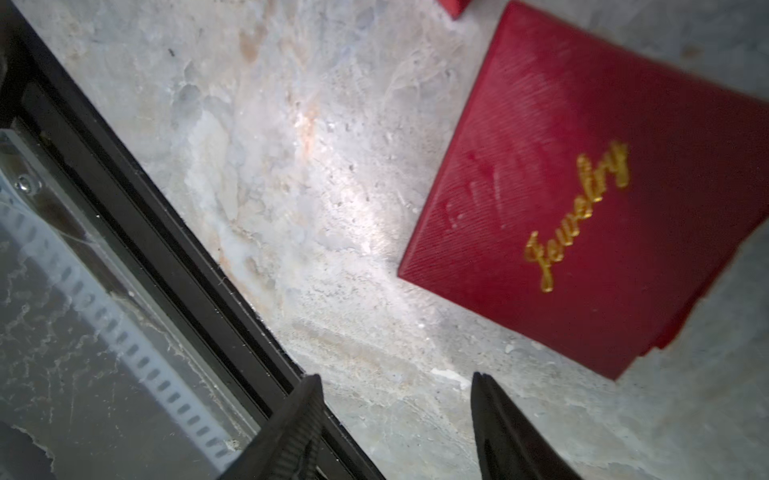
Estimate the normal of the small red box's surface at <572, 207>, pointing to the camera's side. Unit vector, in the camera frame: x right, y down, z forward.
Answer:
[-0.25, 0.31, -0.92]
